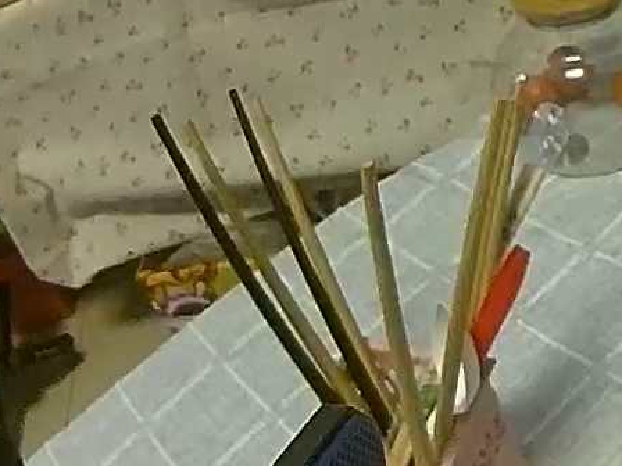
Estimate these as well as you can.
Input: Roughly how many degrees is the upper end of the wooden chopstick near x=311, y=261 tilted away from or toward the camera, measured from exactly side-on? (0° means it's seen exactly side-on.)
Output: Toward the camera by 6°.
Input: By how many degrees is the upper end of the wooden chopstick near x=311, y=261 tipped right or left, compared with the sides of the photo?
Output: Left by 23°.
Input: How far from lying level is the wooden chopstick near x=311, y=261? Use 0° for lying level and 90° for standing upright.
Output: 57°.
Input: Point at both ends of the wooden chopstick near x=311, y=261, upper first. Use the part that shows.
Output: x=243, y=84 and x=392, y=432
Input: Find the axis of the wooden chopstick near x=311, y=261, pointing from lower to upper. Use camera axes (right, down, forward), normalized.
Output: (-0.40, -0.92, -0.06)
